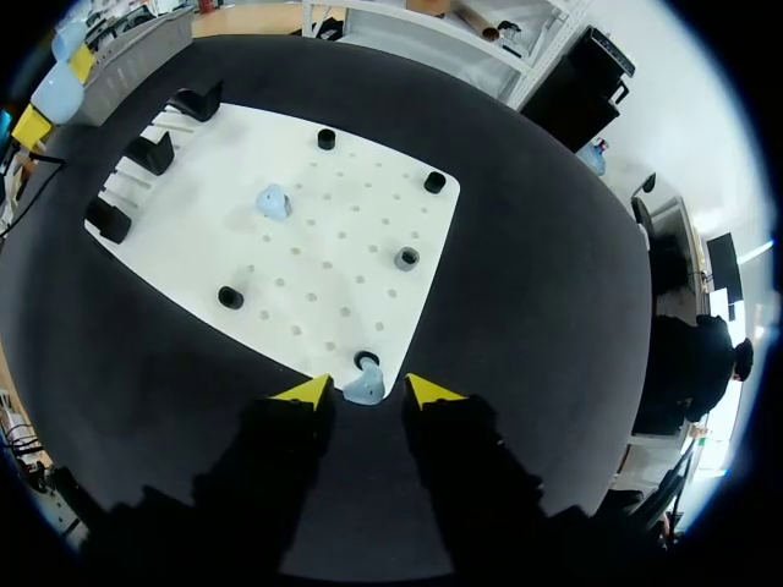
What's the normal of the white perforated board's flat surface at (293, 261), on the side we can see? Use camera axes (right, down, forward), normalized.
(0.23, -0.18, -0.96)

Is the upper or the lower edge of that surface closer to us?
lower

